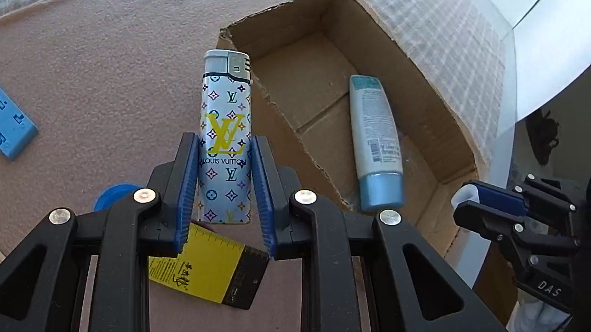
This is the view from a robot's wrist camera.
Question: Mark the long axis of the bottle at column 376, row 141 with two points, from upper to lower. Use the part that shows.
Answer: column 363, row 72 and column 382, row 211

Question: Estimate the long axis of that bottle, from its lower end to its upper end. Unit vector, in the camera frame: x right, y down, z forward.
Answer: [0.01, -0.92, 0.38]

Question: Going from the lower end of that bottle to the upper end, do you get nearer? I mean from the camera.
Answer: No

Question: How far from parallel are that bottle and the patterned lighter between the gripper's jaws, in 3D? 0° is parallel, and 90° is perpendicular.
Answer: 14°

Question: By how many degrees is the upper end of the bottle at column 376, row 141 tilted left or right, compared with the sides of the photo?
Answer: 8° left

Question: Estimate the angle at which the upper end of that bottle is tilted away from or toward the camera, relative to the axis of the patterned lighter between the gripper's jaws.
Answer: 14° away

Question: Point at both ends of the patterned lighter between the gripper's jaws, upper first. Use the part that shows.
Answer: column 227, row 49 and column 222, row 223

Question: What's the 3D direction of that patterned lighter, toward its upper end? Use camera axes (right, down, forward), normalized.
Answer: [-0.06, -0.99, 0.15]

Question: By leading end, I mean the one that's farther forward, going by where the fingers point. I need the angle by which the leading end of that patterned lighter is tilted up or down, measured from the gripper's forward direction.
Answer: 46° up

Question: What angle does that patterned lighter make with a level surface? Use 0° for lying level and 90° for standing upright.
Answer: 6°

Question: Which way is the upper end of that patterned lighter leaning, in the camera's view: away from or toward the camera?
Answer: Away

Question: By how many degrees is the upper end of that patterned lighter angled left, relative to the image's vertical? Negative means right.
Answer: -1

